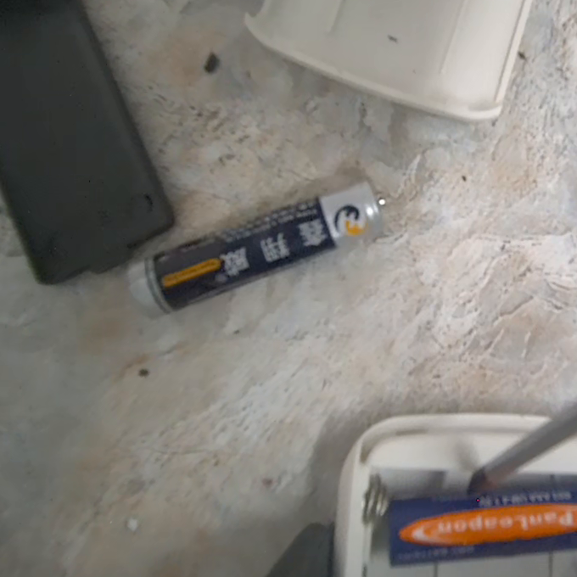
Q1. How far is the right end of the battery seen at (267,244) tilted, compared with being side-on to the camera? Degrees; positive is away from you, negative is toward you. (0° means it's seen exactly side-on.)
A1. -8

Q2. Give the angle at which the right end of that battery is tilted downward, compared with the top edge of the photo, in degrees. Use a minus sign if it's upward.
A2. -21

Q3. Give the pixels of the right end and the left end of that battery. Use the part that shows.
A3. (384,199) and (132,296)

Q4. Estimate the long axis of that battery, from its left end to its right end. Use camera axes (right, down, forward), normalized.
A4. x=0.93, y=-0.35, z=-0.13

